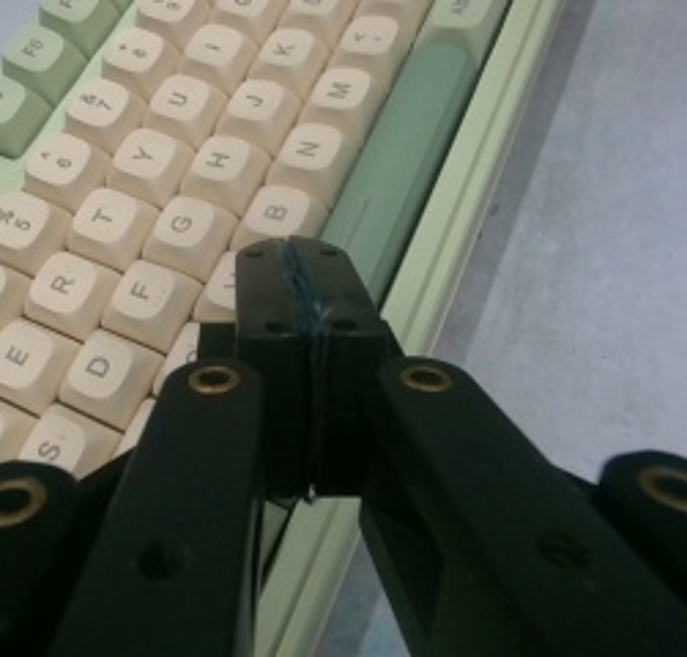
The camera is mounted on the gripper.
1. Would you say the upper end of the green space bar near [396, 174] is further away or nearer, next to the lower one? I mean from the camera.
further away
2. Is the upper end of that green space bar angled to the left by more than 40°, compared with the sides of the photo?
nope
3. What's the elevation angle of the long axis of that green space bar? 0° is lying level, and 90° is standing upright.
1°
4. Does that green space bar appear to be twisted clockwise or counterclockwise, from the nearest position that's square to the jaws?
clockwise
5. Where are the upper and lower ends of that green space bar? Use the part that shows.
[453, 44] and [346, 288]
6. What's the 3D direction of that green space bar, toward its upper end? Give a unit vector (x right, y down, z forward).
x=0.36, y=-0.85, z=0.39
